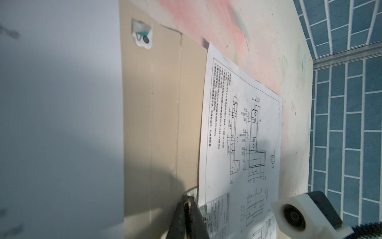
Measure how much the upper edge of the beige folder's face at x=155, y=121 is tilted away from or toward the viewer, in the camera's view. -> 2 degrees away
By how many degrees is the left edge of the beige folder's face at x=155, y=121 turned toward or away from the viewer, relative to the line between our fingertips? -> 40 degrees toward
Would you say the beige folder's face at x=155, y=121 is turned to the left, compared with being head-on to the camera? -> No
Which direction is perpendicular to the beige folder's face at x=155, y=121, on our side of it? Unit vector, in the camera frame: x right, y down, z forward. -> (0.68, -0.04, -0.73)
